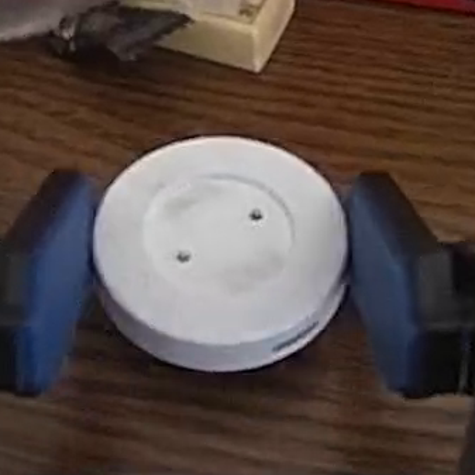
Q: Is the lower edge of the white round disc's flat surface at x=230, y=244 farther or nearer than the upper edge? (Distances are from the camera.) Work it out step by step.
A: Normal (right, down, forward): x=-0.04, y=-0.50, z=-0.87
Result: nearer
